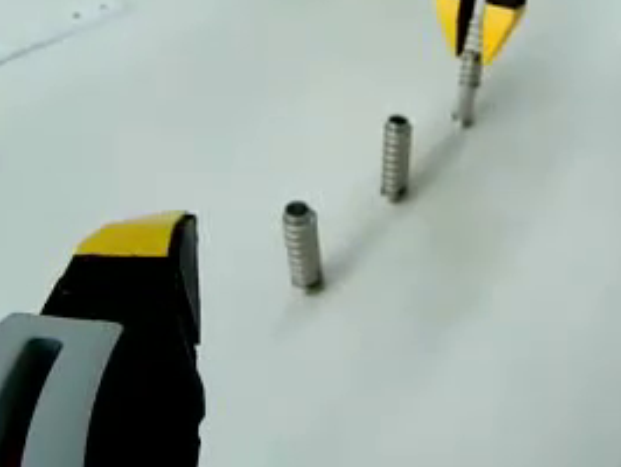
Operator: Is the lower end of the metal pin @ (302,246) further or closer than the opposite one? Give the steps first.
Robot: Ends: lower (309,290); upper (297,201)
Axis, upper to lower (right, down, forward): [0.05, 0.66, 0.75]
Result: Further.
